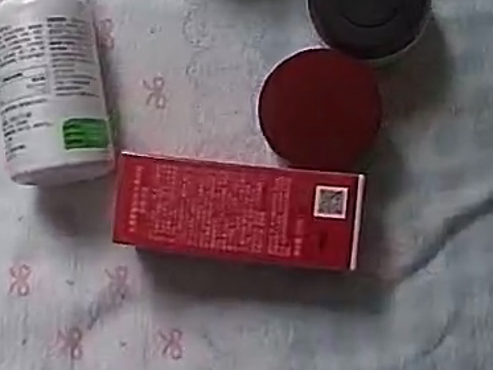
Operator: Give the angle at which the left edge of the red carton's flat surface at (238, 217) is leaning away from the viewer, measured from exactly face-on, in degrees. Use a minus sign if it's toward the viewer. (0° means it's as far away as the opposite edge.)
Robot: 7
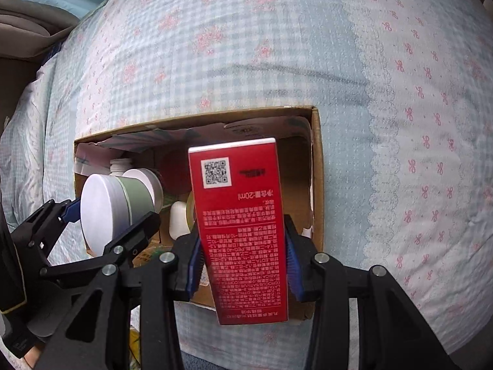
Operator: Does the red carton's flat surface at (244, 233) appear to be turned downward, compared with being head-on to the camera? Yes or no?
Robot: Yes.
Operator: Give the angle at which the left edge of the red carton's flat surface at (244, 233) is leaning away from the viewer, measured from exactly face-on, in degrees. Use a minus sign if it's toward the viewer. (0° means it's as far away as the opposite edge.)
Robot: 1
